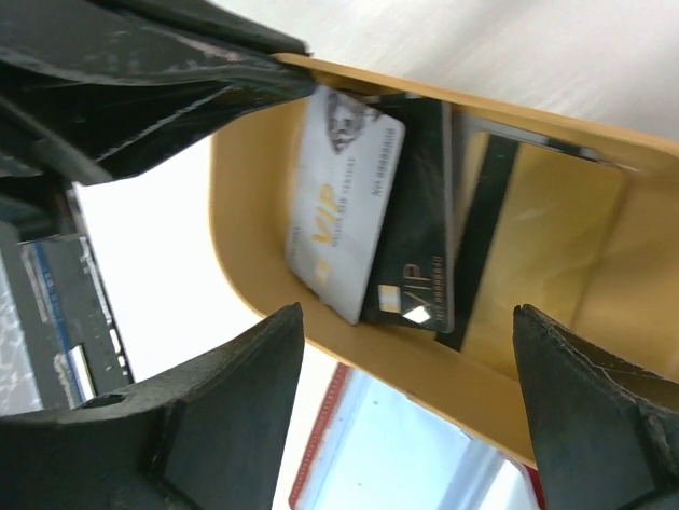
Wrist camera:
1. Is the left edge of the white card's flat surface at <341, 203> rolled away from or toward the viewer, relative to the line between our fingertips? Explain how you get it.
Normal (right, down, forward): x=-0.71, y=0.20, z=-0.68
Line between the fingertips: x=0.99, y=0.00, z=-0.15
Result: away
